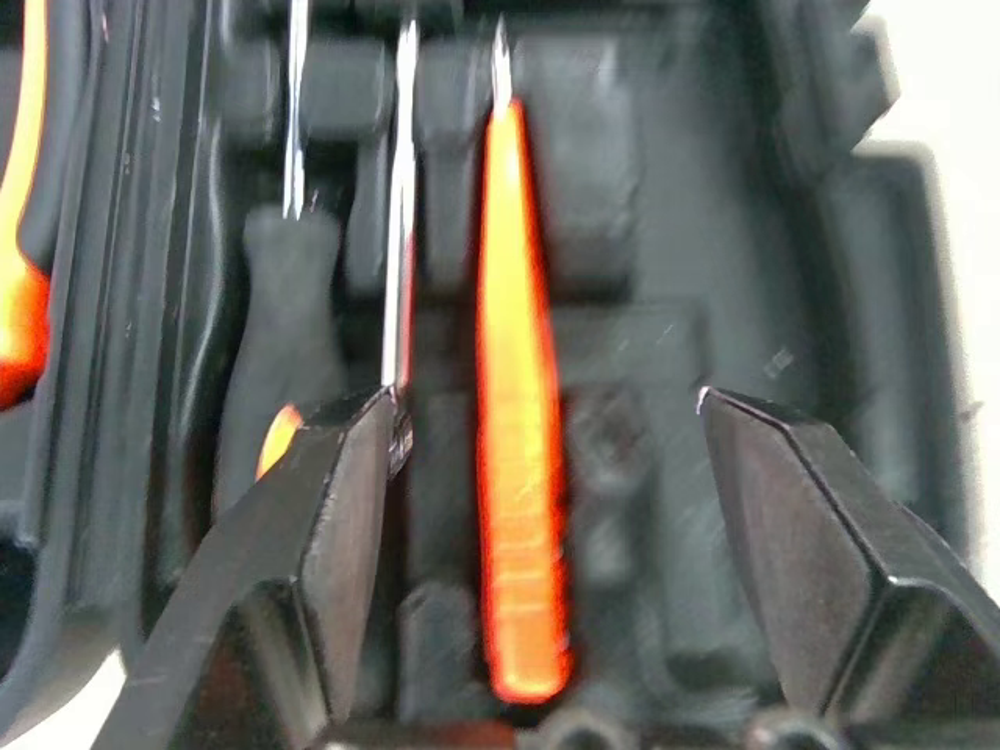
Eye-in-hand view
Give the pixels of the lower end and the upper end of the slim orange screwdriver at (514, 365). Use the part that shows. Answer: (527, 702) and (501, 21)
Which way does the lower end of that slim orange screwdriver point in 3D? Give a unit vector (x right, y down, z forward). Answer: [0.03, 0.97, -0.25]
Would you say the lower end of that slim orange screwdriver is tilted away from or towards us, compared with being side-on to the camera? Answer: Towards us
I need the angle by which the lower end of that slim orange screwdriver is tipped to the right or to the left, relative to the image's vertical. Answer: To the right by 2°
